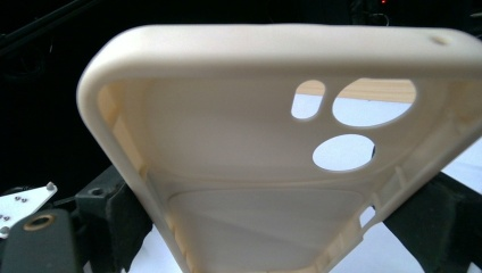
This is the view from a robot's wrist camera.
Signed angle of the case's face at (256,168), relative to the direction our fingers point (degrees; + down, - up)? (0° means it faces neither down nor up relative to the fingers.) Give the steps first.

Normal (right, down, forward): x=0.01, y=0.67, z=-0.74
Fingers: x=-0.01, y=-0.31, z=0.95
Result: 24

